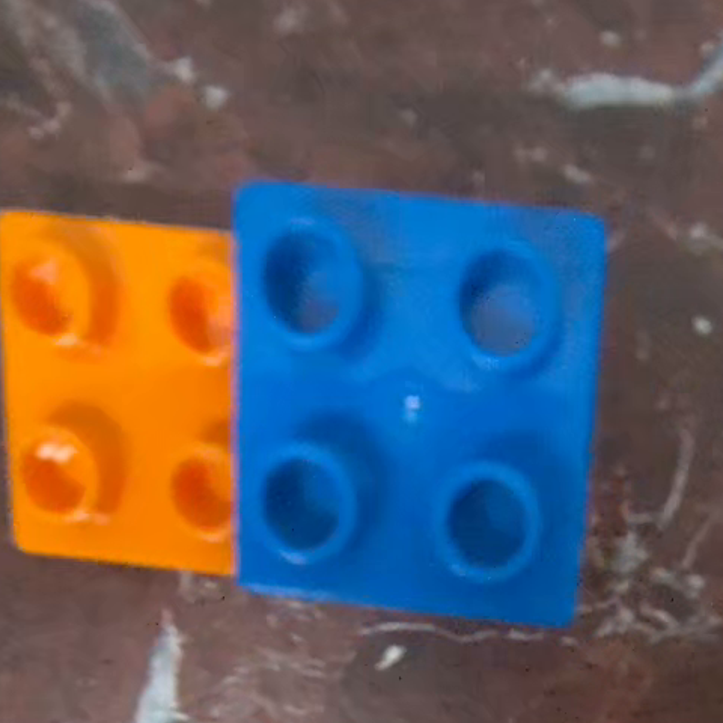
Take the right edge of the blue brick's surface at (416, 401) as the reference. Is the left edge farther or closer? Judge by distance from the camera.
farther
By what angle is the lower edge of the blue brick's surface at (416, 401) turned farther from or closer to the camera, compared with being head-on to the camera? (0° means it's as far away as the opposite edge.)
6° closer to the camera
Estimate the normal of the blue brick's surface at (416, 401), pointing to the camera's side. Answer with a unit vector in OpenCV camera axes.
x=-0.25, y=-0.13, z=-0.96
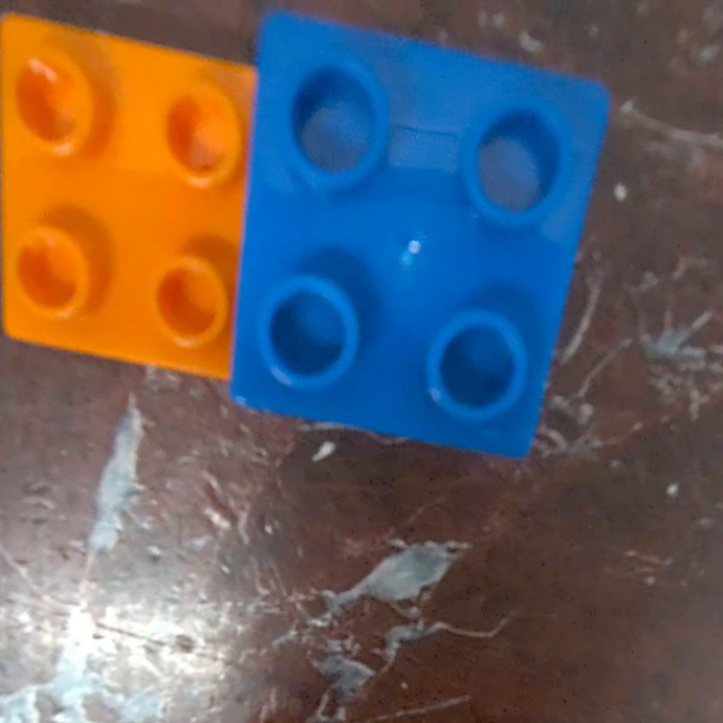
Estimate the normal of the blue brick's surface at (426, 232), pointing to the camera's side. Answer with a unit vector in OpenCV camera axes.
x=-0.02, y=0.05, z=-1.00
